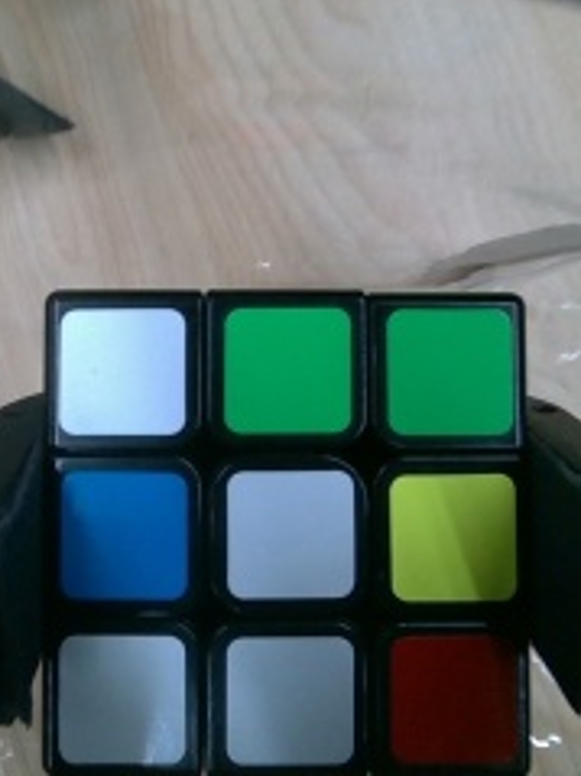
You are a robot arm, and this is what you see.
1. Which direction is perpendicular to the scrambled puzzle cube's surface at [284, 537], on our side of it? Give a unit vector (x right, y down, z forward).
(0.13, -0.08, -0.99)
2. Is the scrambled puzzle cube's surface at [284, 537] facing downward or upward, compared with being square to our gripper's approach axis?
Up.
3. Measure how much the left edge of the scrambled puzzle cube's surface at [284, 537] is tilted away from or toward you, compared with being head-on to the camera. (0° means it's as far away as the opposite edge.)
7 deg toward.
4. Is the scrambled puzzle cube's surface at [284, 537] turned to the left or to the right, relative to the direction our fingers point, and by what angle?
1 deg right.
